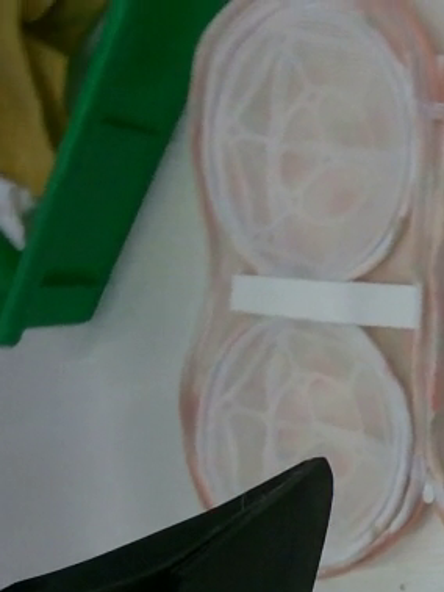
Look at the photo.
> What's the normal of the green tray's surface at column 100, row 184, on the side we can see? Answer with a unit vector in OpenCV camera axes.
[0.60, 0.63, -0.49]
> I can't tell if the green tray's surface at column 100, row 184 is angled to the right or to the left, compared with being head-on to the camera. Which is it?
to the right
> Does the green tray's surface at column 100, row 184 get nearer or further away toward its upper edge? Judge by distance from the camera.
nearer
